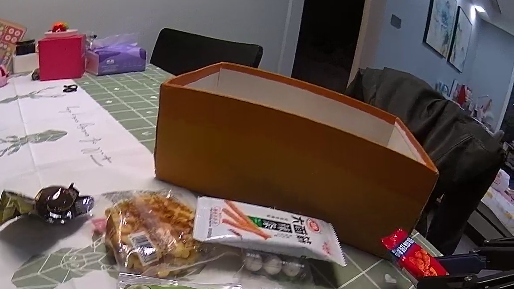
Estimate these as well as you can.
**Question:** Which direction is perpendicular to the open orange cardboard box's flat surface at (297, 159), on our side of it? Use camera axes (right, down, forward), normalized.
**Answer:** [-0.19, 0.32, -0.93]

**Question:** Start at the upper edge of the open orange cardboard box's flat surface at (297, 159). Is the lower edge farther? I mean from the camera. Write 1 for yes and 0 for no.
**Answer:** 1

